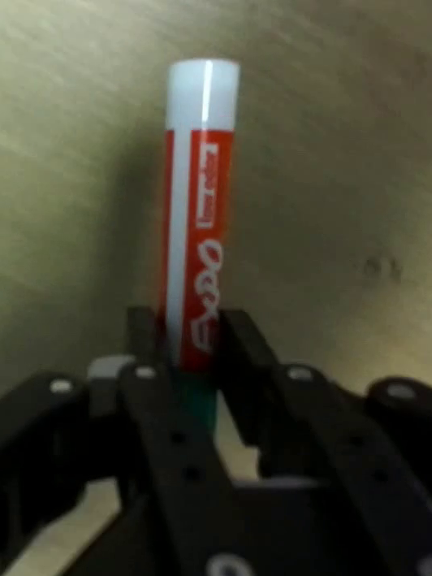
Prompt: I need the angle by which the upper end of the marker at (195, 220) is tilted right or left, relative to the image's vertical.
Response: Right by 4°

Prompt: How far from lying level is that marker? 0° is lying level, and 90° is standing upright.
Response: 14°

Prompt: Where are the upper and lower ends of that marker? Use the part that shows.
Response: (205, 59) and (185, 371)

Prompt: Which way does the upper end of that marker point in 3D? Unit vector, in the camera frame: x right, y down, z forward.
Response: x=0.07, y=-0.99, z=-0.15

